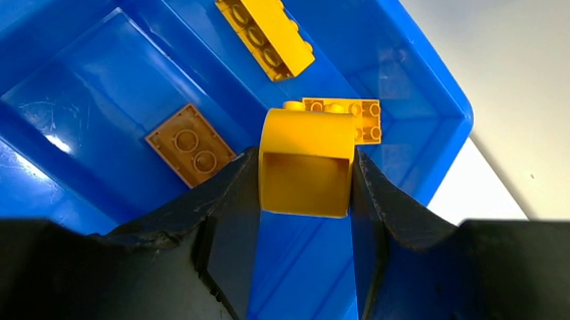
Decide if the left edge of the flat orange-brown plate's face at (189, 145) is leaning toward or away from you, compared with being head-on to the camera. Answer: toward me
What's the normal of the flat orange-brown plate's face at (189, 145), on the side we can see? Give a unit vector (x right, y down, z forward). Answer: (0.39, 0.05, -0.92)
